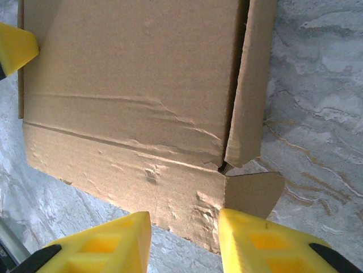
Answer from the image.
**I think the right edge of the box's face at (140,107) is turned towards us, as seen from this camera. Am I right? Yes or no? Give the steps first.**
Normal (right, down, forward): (-0.56, 0.05, -0.83)
Result: Yes

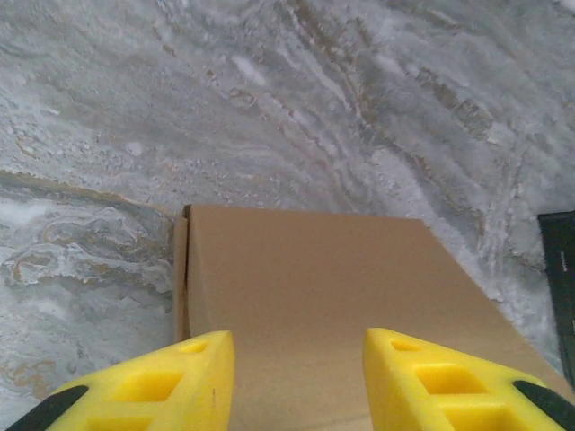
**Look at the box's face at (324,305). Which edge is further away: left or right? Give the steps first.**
Normal (right, down, forward): (0.30, -0.78, -0.54)
Result: The right edge

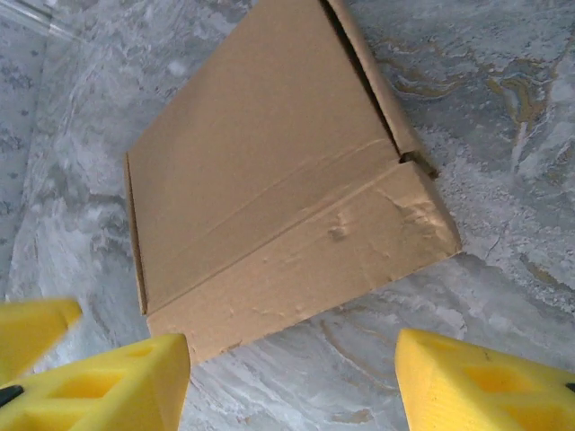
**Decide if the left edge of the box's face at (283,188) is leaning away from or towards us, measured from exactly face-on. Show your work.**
Normal (right, down, forward): (-0.62, -0.12, -0.77)
Result: Away from us

